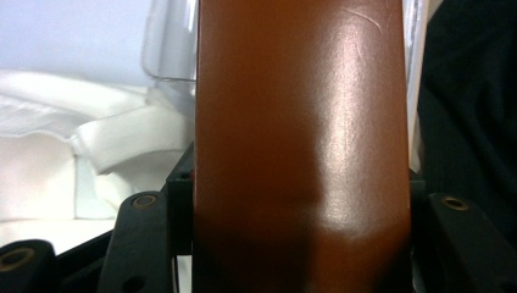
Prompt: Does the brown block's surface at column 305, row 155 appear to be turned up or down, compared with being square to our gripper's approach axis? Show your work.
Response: Normal (right, down, forward): (-0.04, -0.03, -1.00)
Fingers: (0.00, -0.30, 0.95)
Result: Up.

